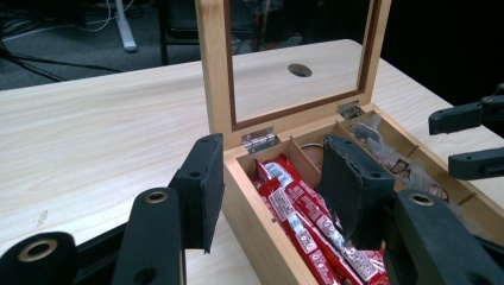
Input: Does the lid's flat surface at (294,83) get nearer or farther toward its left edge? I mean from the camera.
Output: Nearer
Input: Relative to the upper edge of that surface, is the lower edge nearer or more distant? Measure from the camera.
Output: More distant
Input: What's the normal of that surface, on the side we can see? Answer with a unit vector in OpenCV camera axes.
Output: x=0.55, y=0.32, z=-0.77
